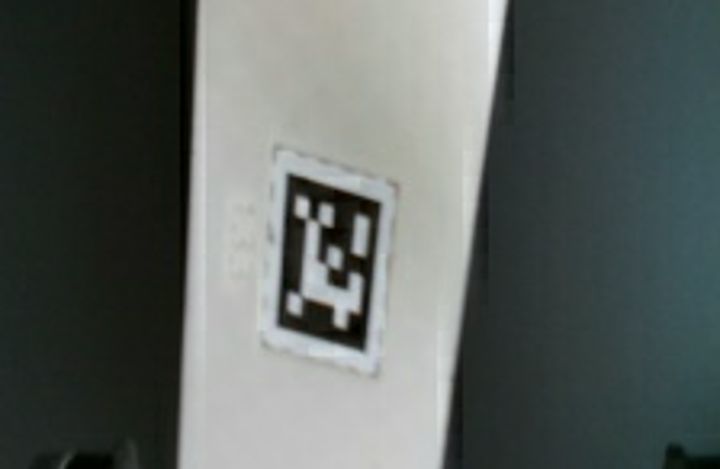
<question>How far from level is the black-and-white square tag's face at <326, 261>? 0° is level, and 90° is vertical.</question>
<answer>2°</answer>
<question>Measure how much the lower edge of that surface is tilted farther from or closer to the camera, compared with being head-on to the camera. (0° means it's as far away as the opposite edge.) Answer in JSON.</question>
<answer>{"direction": "farther", "degrees": 18}</answer>
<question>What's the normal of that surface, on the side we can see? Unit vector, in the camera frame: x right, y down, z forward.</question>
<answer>[0.02, 0.29, -0.96]</answer>
